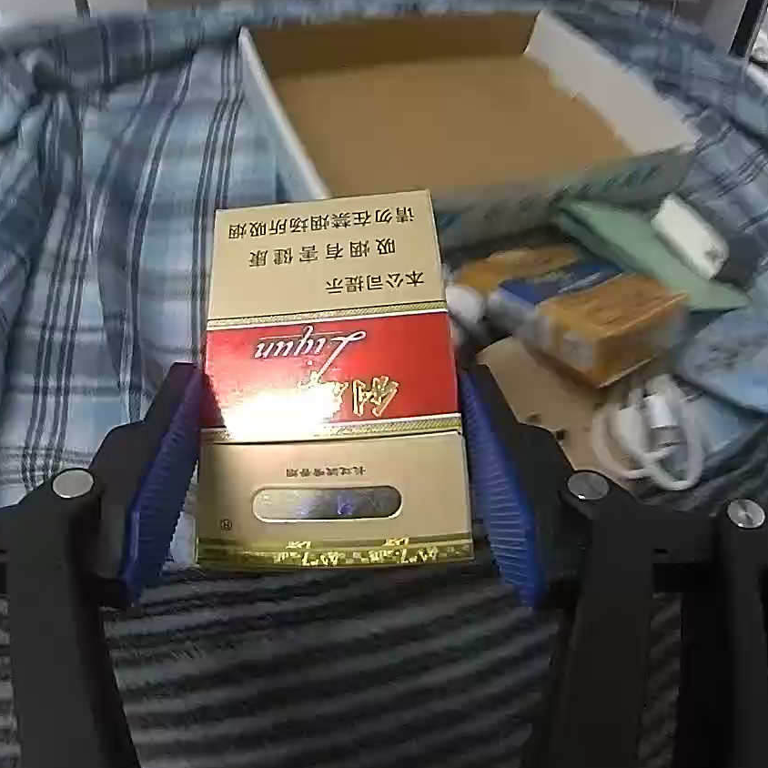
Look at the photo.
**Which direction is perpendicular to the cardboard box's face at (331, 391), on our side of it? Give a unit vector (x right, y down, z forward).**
(-0.05, -0.30, -0.95)

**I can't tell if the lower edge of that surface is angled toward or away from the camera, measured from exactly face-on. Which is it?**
toward

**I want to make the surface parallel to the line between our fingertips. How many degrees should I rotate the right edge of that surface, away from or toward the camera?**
turn it 9° away from the camera

